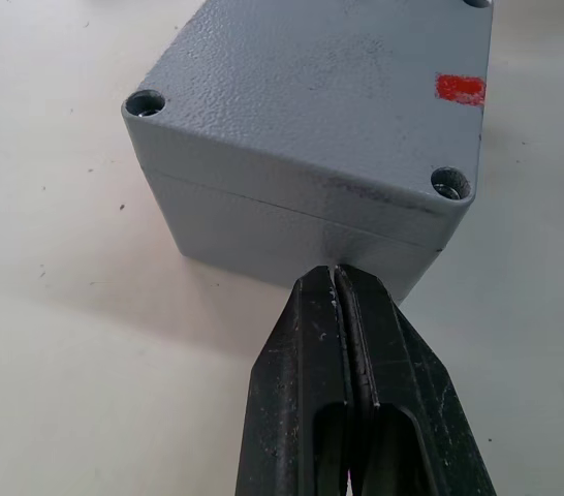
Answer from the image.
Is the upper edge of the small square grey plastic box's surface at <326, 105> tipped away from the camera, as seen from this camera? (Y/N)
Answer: Y
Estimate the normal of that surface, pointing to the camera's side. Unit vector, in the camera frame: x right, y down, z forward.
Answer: (0.04, -0.50, -0.86)
